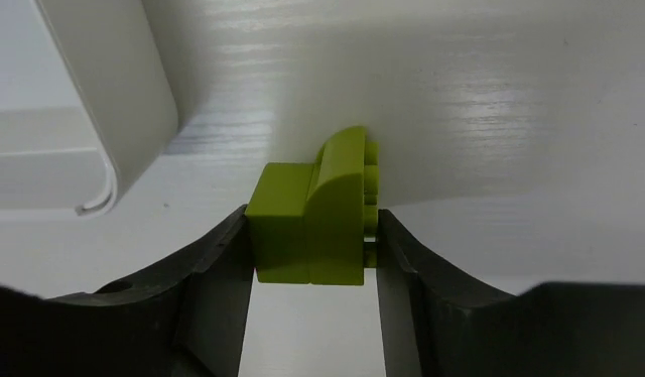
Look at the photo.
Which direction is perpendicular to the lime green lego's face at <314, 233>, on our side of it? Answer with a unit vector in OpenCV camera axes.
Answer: [-0.11, 0.52, -0.85]
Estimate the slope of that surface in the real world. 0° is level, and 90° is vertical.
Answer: 4°
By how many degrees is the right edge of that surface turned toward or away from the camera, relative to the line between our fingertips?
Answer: 5° toward
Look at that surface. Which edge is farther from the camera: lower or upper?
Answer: lower
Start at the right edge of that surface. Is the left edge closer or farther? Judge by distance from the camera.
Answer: farther
